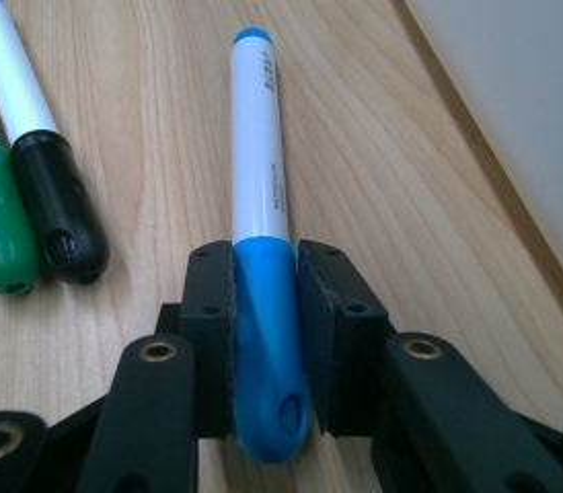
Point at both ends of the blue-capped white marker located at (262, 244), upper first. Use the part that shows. (249, 27) and (275, 461)
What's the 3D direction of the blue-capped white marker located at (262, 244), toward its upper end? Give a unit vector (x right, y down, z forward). [-0.07, -0.87, 0.49]
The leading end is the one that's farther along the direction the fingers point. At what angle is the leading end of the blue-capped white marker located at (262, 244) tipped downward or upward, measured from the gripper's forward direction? Up by 43°.
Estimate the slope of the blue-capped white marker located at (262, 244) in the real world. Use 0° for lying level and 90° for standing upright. 1°.
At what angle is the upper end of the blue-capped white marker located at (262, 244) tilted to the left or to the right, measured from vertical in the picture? Left by 3°.
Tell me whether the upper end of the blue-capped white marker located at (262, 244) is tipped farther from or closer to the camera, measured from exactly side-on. Farther.
